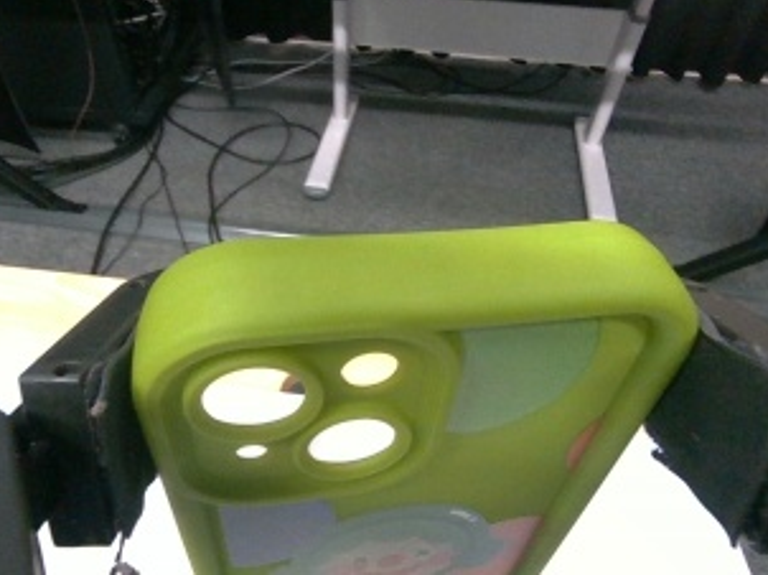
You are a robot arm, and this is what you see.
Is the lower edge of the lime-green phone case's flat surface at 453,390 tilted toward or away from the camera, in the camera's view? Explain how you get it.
Normal (right, down, forward): [0.19, 0.63, -0.75]
Result: Away
